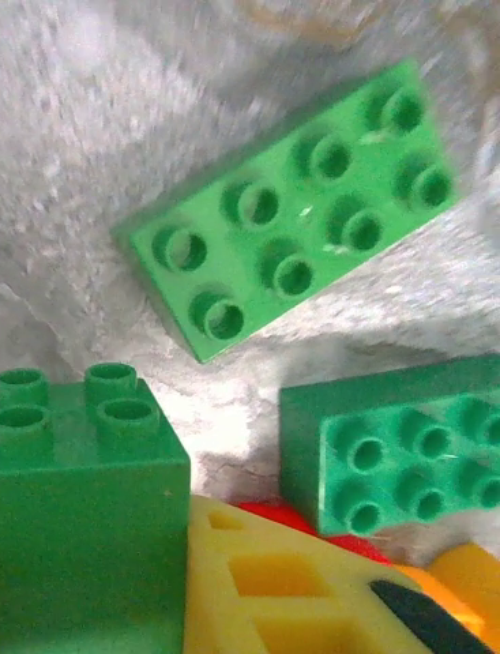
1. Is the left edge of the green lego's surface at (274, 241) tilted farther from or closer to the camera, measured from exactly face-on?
Closer to the camera.
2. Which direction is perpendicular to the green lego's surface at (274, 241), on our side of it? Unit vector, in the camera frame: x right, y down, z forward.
x=0.42, y=0.26, z=-0.87
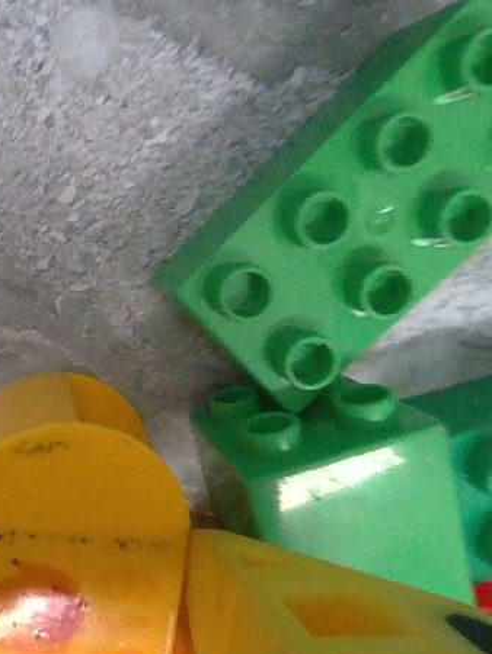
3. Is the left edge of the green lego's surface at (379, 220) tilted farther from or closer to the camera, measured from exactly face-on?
Closer to the camera.
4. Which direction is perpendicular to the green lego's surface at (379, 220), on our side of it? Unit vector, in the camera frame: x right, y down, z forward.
x=0.33, y=0.17, z=-0.93
